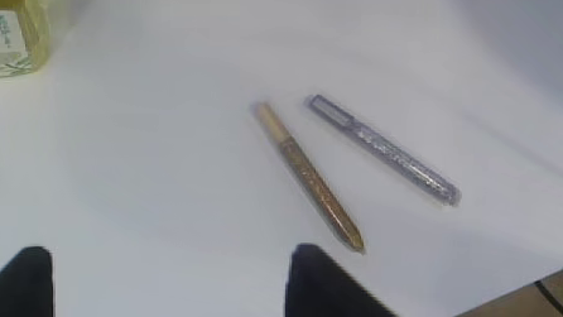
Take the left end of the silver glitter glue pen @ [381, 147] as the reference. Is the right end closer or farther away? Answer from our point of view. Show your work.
Ends: right [458, 202]; left [310, 97]
Axis, left to right (right, down, forward): (0.80, 0.59, 0.09)
Result: farther away
